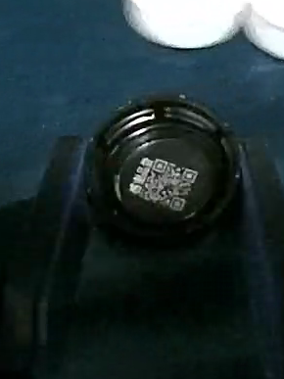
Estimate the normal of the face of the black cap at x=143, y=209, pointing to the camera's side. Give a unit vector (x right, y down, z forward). (-0.01, -0.37, -0.93)
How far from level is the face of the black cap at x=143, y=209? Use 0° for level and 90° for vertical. 8°
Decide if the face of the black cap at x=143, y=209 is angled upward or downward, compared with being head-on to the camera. up
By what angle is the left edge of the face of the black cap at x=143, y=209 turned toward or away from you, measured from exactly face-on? 0°
